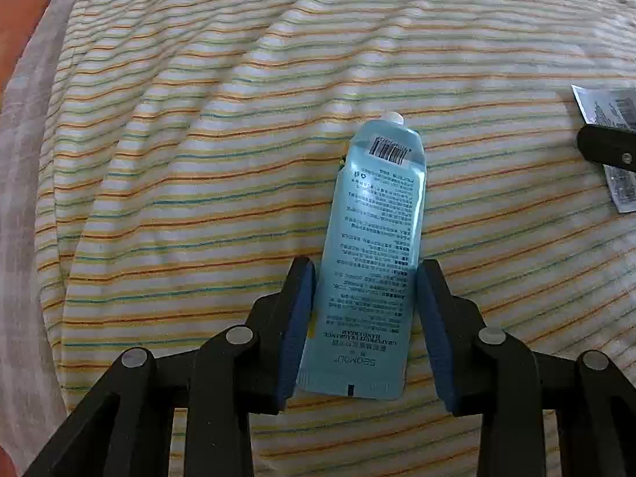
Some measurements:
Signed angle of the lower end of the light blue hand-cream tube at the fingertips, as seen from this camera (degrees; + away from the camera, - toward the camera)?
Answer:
-8
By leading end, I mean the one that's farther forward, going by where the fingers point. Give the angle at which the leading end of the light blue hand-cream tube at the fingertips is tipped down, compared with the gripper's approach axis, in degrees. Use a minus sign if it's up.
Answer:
-56
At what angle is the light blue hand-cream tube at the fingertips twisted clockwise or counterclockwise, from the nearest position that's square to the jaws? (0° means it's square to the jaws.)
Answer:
Clockwise by 12°
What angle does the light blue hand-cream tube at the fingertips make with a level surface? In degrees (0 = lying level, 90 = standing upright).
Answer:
6°
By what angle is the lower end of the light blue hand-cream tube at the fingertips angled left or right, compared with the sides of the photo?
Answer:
Left by 10°
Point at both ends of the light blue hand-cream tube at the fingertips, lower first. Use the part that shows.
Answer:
(345, 398) and (395, 113)
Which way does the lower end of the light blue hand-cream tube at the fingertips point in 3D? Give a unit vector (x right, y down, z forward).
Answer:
[-0.20, 0.97, -0.14]
